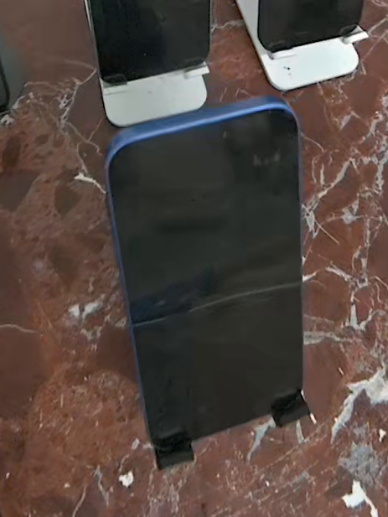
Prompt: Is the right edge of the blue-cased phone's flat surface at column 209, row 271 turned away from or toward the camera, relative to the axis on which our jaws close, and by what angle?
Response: 15 deg away

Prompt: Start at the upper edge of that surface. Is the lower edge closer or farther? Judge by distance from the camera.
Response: farther

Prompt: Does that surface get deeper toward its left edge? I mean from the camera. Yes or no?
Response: no

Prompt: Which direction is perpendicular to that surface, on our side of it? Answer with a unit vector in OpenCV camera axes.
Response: (0.27, 0.66, -0.71)

